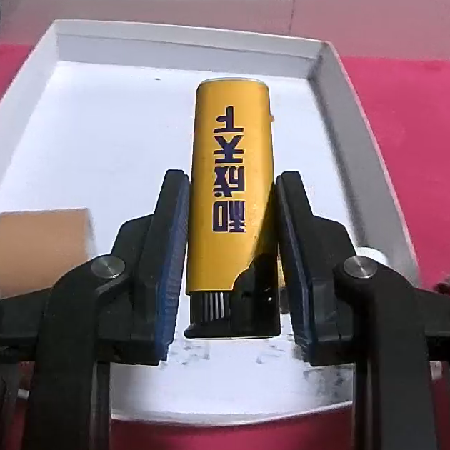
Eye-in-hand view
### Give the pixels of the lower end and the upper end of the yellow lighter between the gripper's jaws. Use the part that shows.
(231, 338) and (233, 78)

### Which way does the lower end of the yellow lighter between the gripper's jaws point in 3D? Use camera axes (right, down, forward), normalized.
x=-0.01, y=0.96, z=-0.28

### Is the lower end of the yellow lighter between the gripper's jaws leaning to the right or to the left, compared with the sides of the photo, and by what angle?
0 degrees

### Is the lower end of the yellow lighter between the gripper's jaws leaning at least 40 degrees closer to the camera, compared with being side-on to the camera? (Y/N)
N

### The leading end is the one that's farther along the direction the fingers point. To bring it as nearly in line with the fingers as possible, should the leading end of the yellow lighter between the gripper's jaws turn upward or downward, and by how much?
Turn it down by 40 degrees

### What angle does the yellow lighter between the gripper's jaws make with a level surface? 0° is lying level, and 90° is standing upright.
20 degrees

